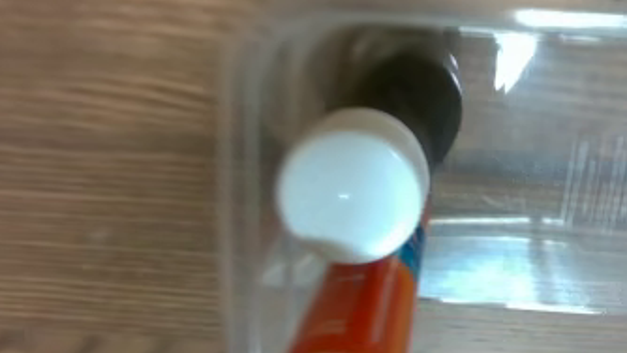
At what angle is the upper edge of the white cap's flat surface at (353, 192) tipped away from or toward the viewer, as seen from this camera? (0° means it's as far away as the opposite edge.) Toward by 18°
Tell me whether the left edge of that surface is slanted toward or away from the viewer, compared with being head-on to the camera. Away
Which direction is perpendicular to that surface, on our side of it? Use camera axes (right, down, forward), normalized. x=-0.26, y=0.28, z=-0.93
